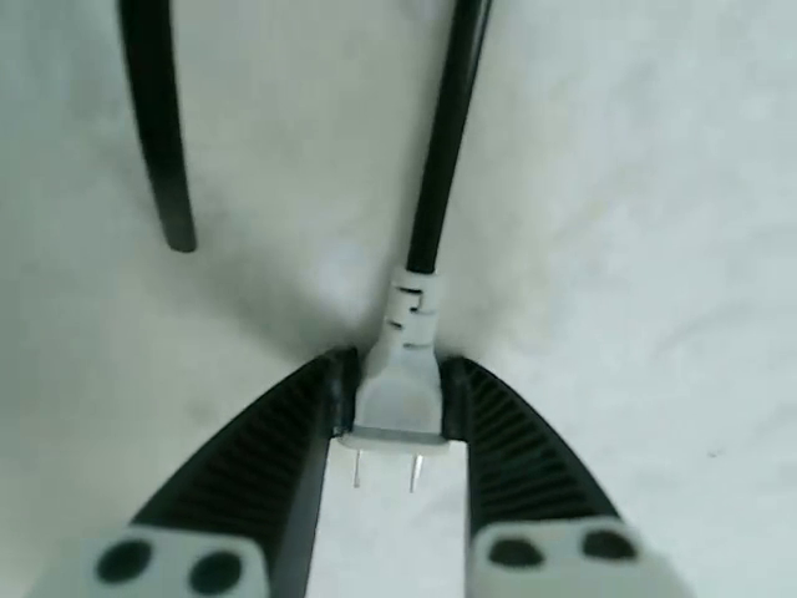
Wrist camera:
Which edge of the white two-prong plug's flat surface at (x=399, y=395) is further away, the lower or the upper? lower
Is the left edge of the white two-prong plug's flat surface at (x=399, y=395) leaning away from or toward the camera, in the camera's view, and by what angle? 5 deg away
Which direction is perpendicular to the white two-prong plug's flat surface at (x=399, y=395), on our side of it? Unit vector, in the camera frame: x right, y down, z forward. [-0.08, 0.30, -0.95]
